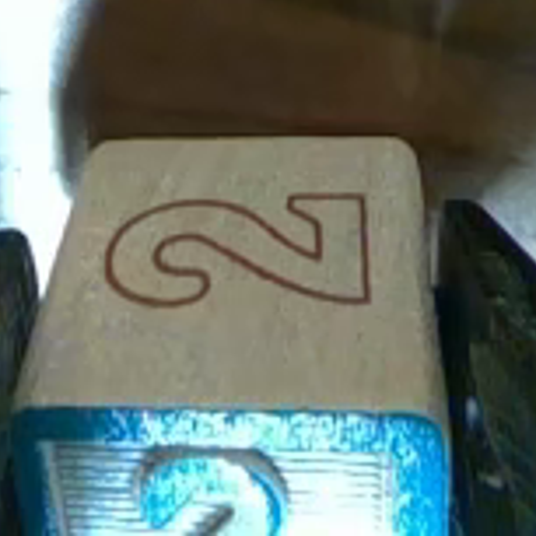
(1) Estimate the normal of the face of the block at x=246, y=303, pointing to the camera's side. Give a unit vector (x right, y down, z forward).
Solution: x=-0.03, y=-0.70, z=-0.72
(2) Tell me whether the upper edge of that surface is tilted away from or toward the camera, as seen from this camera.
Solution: Away from the camera
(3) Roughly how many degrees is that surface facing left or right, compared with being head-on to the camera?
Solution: Left by 3°
